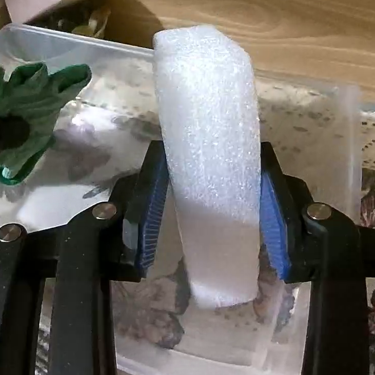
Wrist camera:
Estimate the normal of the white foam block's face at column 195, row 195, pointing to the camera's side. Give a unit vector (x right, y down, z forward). x=0.00, y=0.52, z=-0.86
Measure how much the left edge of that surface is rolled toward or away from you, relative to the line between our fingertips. Toward by 4 degrees
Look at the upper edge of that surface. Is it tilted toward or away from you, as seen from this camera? Toward
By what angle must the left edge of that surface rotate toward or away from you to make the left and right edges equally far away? Turn it away from me by 1 degree
